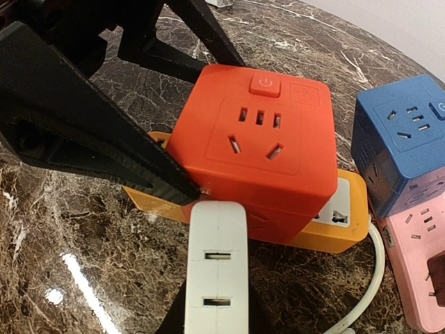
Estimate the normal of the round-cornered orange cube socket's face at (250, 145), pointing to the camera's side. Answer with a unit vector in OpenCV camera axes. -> x=0.00, y=-0.52, z=-0.85
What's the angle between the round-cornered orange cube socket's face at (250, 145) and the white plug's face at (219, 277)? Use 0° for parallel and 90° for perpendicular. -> 2 deg
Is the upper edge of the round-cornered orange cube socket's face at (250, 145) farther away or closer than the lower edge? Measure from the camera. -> farther away
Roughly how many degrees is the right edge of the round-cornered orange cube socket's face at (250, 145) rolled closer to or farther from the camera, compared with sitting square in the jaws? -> closer by 1 deg
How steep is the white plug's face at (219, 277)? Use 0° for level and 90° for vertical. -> 1 deg
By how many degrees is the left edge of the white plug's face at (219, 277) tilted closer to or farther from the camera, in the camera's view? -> closer by 1 deg
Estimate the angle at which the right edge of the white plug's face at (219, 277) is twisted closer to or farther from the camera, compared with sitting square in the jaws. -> 0 deg
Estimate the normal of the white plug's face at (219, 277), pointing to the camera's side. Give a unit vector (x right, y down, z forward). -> x=0.02, y=-0.54, z=-0.84
